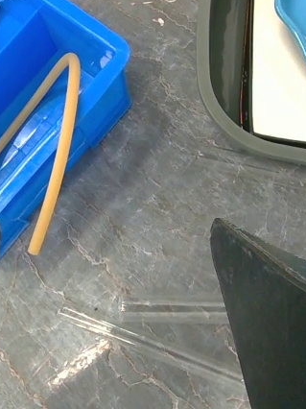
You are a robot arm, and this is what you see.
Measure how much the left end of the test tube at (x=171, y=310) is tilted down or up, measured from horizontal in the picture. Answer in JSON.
{"direction": "up", "degrees": 1}
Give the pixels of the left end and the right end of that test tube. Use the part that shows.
(x=118, y=309) and (x=227, y=311)
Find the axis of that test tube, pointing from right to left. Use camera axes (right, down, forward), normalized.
x=-1.00, y=0.01, z=0.01
